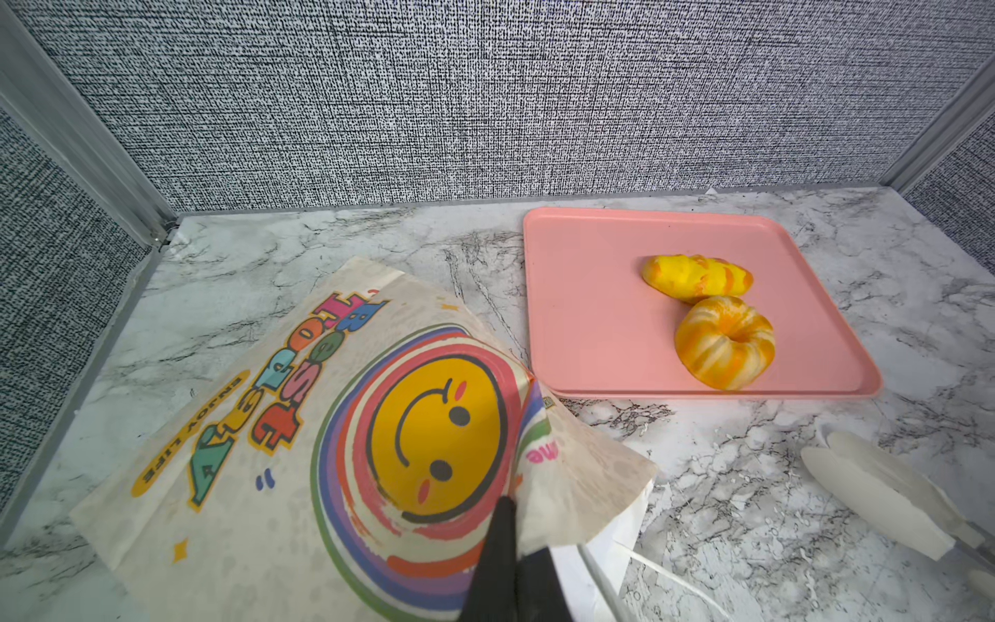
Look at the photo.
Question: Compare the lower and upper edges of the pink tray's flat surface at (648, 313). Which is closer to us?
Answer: Lower.

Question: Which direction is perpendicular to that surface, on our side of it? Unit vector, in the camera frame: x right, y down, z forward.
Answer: [0.07, -0.61, -0.79]

